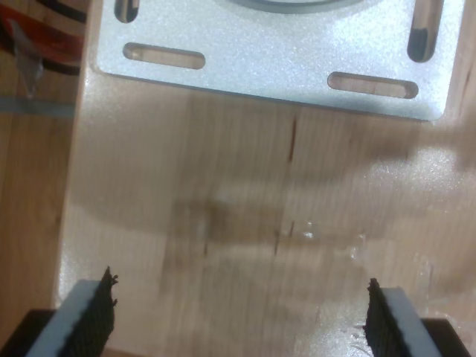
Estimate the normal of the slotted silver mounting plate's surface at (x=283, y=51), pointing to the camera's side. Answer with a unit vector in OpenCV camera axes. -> x=-0.11, y=0.12, z=-0.99
